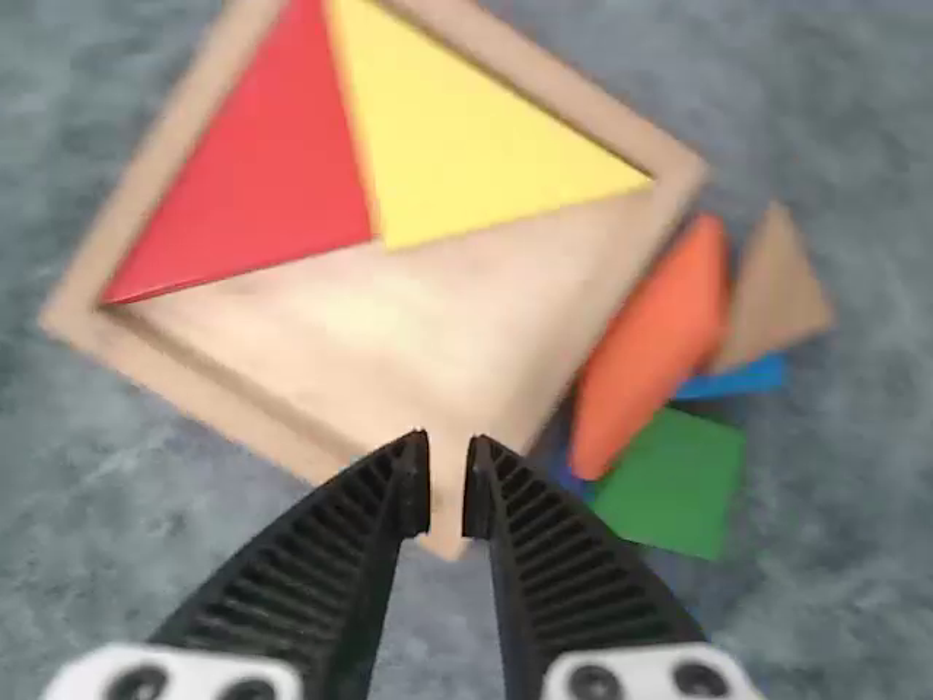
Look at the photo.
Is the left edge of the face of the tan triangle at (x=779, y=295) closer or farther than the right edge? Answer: closer
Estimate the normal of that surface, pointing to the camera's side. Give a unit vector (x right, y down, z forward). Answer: x=0.23, y=0.14, z=-0.96
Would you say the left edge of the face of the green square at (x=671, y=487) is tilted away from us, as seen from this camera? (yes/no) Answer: no
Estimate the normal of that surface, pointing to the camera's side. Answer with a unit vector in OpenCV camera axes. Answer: x=0.15, y=-0.03, z=-0.99
